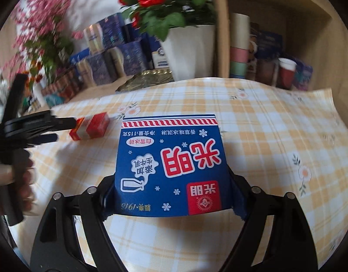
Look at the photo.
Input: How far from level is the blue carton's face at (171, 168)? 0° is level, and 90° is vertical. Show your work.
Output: Normal (right, down, forward): x=0.02, y=-0.51, z=-0.86
Up: x=-0.13, y=-0.69, z=-0.71
Result: 16°
